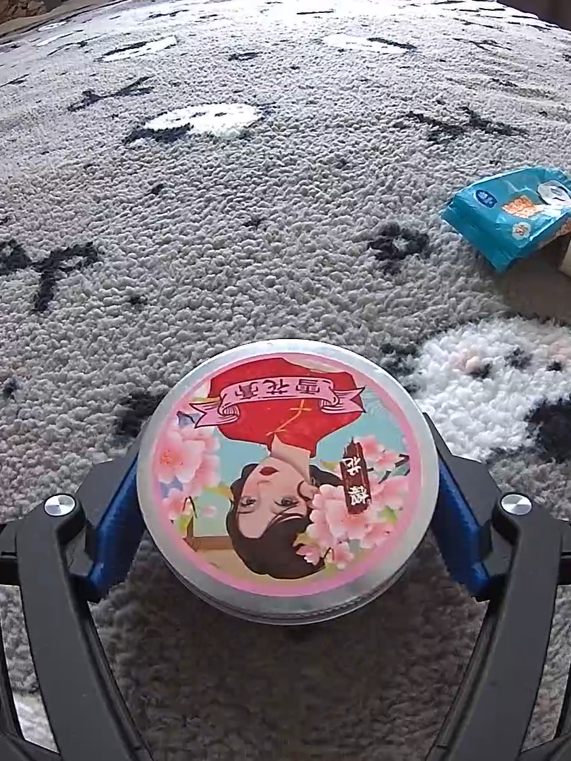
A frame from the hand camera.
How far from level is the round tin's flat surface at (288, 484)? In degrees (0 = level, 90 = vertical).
5°.
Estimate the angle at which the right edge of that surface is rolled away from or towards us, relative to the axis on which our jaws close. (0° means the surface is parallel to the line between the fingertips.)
0°.
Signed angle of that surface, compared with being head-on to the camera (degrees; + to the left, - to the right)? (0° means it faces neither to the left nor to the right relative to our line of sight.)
0
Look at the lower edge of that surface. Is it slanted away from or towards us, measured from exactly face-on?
Towards us.
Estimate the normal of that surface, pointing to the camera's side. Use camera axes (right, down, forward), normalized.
[0.00, -0.54, -0.84]
